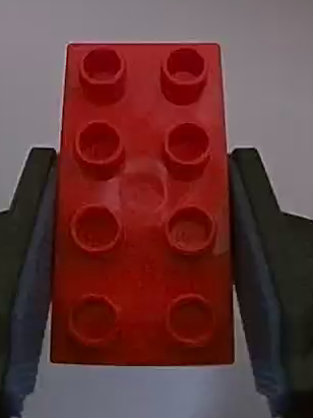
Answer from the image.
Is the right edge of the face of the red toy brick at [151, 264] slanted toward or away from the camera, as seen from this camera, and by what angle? Toward by 2°.
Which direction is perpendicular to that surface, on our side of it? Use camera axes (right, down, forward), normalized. x=-0.02, y=-0.15, z=-0.99
